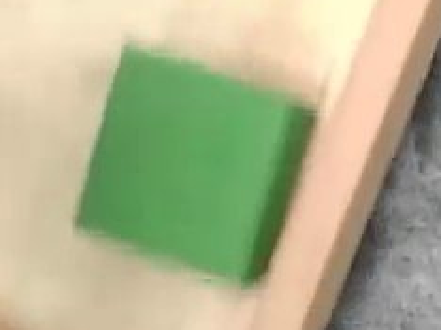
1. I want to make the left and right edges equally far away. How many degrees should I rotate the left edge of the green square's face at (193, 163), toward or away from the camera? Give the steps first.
Normal (right, down, forward): [-0.55, -0.03, -0.84]
Result: Turn it toward the camera by 35 degrees
